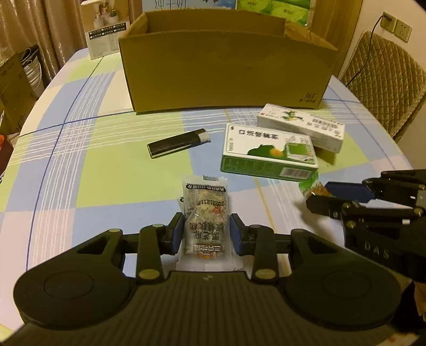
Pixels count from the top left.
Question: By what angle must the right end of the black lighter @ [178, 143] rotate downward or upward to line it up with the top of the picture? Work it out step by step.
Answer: Ends: right [208, 134]; left [148, 152]
Result: Turn it downward by 17°.

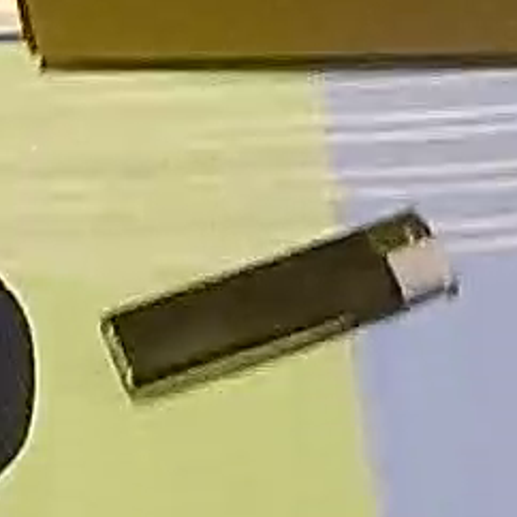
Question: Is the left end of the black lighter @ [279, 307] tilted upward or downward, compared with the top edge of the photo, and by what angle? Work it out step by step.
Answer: Ends: left [114, 365]; right [444, 246]
Result: Downward by 20°.

